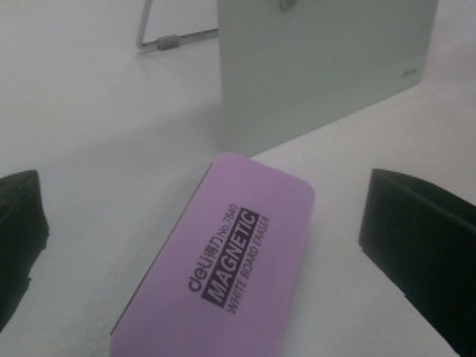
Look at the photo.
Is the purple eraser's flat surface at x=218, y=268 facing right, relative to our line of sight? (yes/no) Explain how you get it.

Normal (right, down, forward): [0.23, -0.65, -0.72]
Result: yes

